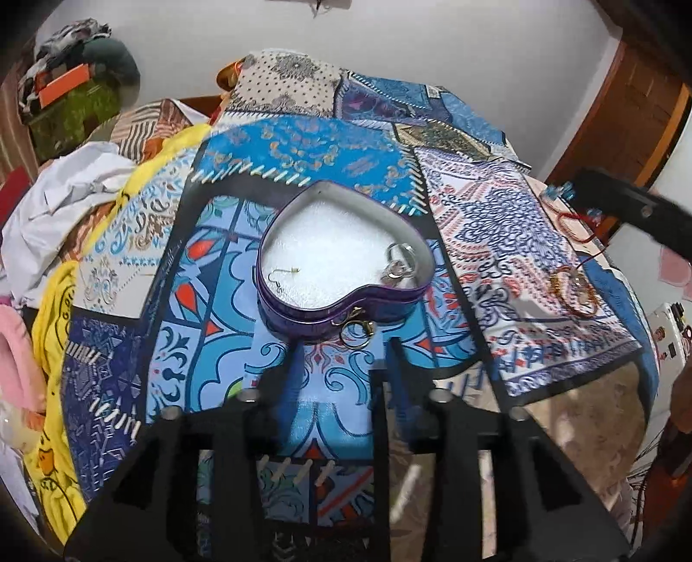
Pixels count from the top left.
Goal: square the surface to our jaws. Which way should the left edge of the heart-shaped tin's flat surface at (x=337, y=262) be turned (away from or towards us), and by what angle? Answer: turn it away from us by 6 deg
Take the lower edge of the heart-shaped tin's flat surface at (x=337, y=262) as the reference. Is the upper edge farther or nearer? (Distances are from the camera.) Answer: farther
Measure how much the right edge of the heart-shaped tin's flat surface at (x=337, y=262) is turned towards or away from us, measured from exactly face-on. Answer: away by 7 deg
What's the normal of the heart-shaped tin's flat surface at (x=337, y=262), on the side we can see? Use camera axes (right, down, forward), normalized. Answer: [0.11, -0.61, -0.79]
